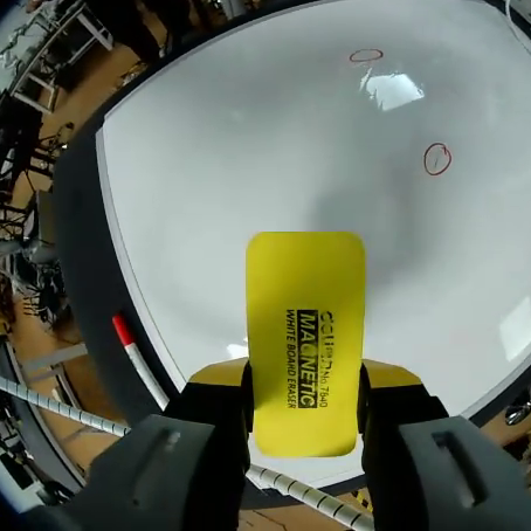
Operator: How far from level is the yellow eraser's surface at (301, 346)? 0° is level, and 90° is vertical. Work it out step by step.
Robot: Normal (right, down, forward): (-0.19, -0.05, -0.98)
Up: (-0.23, 0.01, -0.97)
Result: 4 degrees
